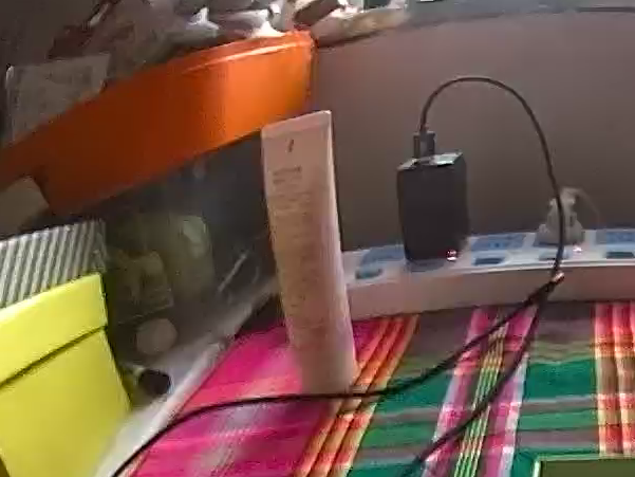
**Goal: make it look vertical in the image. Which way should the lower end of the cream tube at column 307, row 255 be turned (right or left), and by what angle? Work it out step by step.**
Ends: lower column 331, row 394; upper column 297, row 116
Result: Turn it 7 degrees left.

